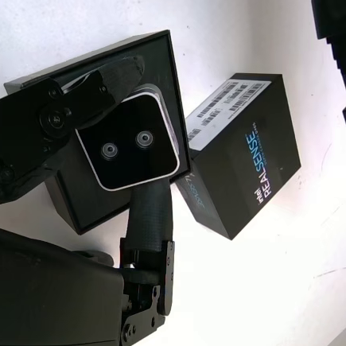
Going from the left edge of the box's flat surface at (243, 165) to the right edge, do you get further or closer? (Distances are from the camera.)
further

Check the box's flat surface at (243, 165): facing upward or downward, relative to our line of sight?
down

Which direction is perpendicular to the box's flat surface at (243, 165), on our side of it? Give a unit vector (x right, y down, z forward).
x=0.64, y=0.27, z=-0.72

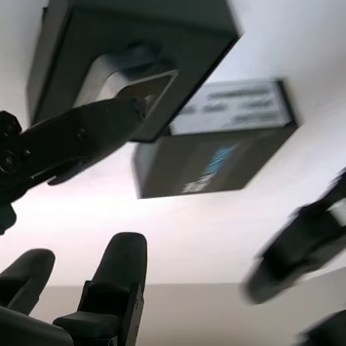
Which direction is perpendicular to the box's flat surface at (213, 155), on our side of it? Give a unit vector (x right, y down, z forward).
x=0.23, y=0.84, z=-0.49

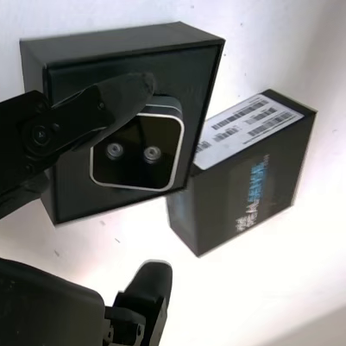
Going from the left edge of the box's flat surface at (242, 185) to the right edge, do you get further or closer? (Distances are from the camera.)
further

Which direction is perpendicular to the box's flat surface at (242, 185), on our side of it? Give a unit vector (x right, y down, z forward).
x=0.56, y=0.53, z=-0.64

